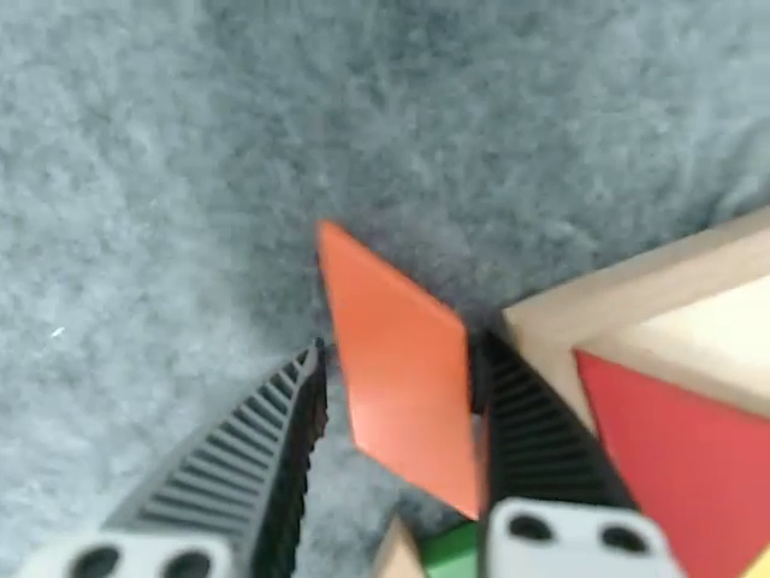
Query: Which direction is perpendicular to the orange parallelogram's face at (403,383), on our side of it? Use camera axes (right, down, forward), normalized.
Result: [-0.06, 0.38, -0.92]
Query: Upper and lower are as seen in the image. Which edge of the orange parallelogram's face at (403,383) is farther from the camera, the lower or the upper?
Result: the lower edge
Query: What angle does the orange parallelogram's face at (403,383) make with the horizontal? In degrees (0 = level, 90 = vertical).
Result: 4 degrees
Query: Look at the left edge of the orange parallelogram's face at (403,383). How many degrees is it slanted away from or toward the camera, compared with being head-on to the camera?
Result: away from the camera by 2 degrees
